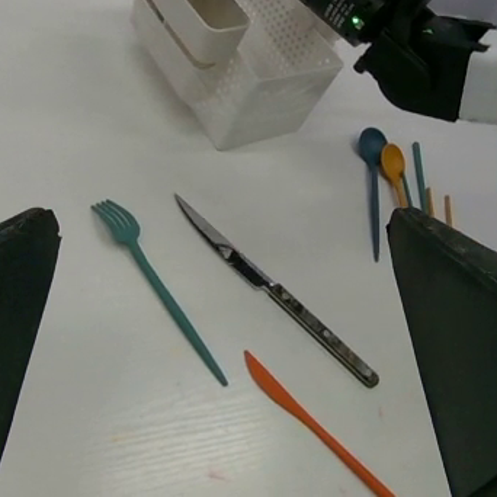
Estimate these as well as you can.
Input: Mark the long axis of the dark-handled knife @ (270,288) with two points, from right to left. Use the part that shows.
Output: (377,383) and (171,200)
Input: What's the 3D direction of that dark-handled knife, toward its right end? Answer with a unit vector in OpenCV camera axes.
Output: [0.75, 0.66, -0.06]
